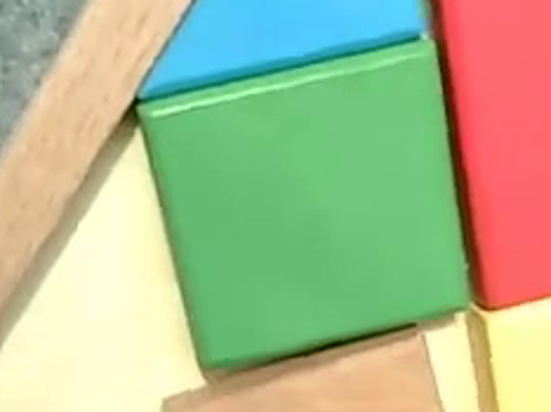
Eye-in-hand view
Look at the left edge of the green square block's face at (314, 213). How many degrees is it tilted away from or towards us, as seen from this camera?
Towards us by 12°.
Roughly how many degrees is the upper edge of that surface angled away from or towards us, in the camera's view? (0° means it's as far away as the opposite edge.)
Towards us by 11°.
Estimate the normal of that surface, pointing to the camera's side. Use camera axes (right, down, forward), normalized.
[0.17, 0.19, -0.97]
